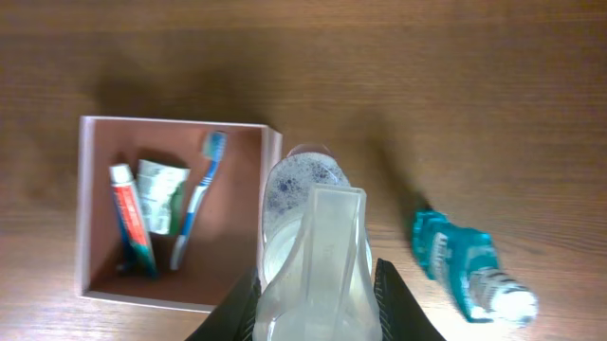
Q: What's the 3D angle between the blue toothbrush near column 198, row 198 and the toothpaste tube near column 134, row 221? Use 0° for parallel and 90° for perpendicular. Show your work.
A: Ends: lower column 171, row 269; upper column 223, row 132
Axis, upper to lower (right, down, forward): [-0.37, 0.93, 0.04]
Other ends: upper column 115, row 165; lower column 153, row 277
Other axis, lower to upper: [-0.13, -0.94, -0.30]
Result: 33°
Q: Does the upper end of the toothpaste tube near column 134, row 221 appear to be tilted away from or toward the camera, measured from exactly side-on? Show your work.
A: Ends: upper column 115, row 165; lower column 153, row 277
Axis, lower to upper (right, down, forward): [-0.13, -0.94, -0.30]
Result: toward
